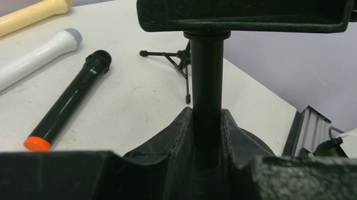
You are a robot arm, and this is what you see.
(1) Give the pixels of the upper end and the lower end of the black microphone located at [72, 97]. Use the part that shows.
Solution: [105, 51] and [33, 151]
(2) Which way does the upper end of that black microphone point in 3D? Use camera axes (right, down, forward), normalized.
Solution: [0.19, -0.74, 0.64]
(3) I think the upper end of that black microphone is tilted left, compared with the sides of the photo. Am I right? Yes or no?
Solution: No.
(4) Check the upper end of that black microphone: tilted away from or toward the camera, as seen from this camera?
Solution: Away.
